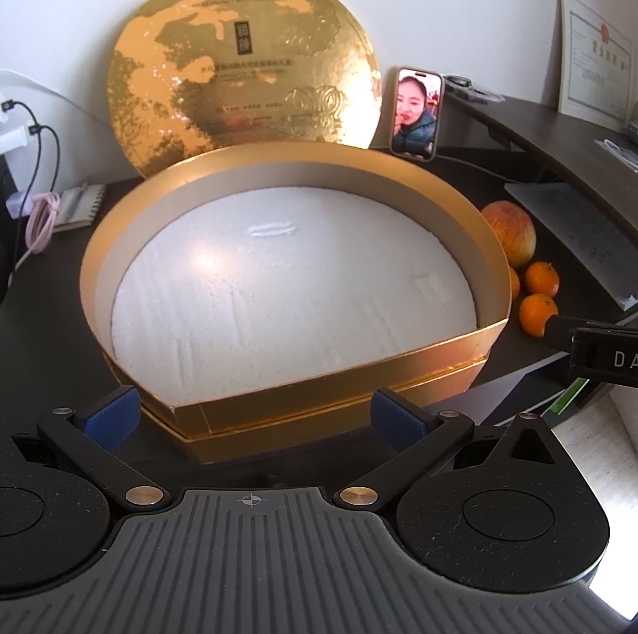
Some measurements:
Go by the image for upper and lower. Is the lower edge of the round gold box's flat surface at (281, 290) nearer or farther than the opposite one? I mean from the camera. nearer
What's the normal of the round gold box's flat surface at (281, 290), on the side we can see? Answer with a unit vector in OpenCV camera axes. x=0.07, y=-0.64, z=-0.77
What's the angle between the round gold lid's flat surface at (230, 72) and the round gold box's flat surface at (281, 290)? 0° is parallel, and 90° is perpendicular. 69 deg
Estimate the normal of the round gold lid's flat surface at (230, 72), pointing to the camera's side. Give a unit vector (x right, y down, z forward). x=0.28, y=0.47, z=-0.84
